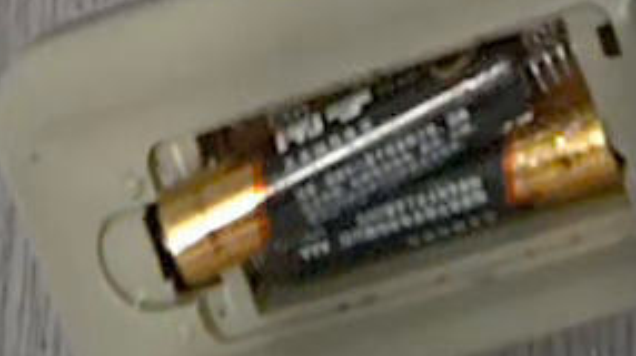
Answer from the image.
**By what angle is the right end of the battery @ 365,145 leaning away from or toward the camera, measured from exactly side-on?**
14° toward.

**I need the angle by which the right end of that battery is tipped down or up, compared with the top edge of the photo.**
24° up.

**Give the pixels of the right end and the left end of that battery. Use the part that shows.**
574,54 and 152,238

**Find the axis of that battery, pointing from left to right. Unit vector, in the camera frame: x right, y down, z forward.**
x=0.90, y=-0.35, z=-0.27

